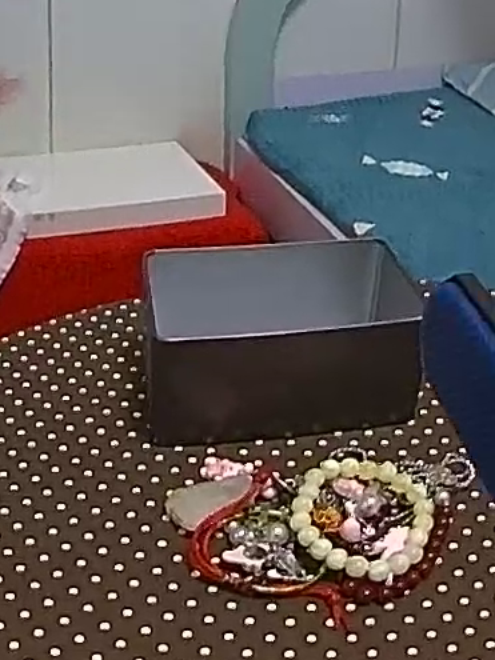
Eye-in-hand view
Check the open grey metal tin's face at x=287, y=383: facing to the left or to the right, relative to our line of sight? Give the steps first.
Normal (right, down, forward): [0.17, 0.54, -0.82]
Result: Right.
